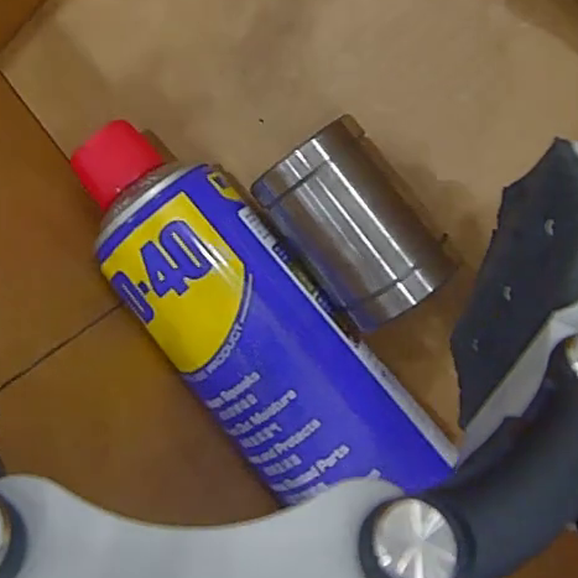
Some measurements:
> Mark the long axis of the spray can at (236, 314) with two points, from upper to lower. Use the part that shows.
(93, 135) and (403, 521)
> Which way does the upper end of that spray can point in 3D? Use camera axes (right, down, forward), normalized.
[-0.64, -0.76, -0.05]
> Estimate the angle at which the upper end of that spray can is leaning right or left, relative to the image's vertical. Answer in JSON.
{"direction": "left", "degrees": 39}
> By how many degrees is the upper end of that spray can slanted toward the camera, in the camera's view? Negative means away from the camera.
2
